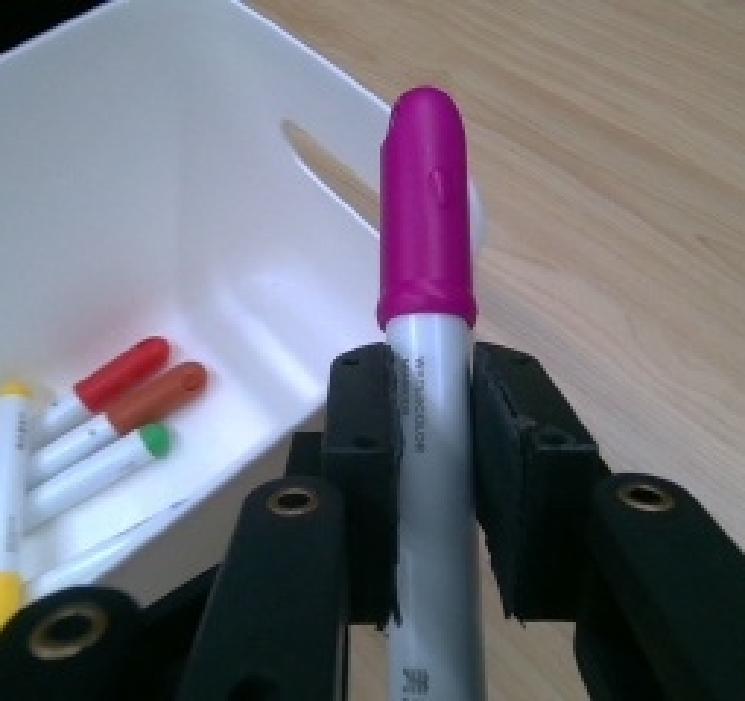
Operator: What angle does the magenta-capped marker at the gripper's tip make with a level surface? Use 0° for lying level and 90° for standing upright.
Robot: 14°
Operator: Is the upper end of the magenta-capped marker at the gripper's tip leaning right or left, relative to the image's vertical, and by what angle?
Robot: 0°
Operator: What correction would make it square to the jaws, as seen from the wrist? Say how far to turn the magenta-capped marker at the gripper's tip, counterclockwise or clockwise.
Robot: turn it 1° counterclockwise
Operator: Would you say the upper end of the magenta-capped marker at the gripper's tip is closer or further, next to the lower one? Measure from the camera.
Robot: further
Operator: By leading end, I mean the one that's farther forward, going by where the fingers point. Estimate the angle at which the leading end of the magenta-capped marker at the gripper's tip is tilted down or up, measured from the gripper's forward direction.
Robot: 55° up
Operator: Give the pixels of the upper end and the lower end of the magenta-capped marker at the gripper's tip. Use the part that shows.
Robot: <426, 88> and <427, 327>
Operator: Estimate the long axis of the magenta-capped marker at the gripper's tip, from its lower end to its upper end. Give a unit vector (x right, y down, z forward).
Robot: x=0.02, y=-0.96, z=0.29
